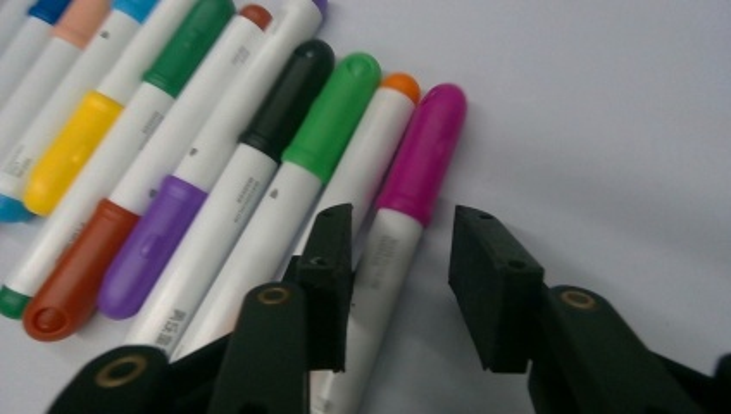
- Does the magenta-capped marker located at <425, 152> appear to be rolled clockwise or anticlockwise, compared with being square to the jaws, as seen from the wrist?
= Clockwise.
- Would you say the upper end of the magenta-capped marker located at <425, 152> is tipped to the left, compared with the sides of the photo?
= No.
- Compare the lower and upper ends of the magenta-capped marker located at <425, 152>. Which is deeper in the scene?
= Upper.
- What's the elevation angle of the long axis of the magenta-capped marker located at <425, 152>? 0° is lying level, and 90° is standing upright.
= 4°.
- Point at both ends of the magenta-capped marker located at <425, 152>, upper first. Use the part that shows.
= <452, 84> and <400, 216>
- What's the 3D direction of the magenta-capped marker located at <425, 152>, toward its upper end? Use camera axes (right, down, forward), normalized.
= (0.38, -0.89, 0.27)
